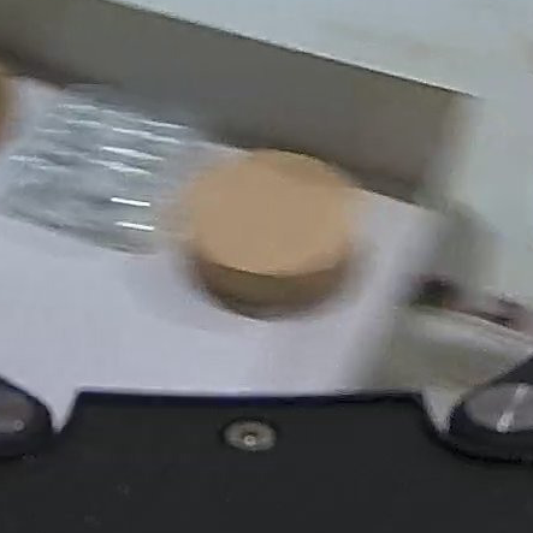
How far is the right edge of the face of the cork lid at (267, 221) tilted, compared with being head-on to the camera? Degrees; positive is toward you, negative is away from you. 1
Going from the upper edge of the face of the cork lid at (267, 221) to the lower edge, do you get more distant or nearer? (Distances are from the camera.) nearer
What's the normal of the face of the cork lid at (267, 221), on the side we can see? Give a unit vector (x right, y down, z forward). [-0.02, -0.66, -0.75]
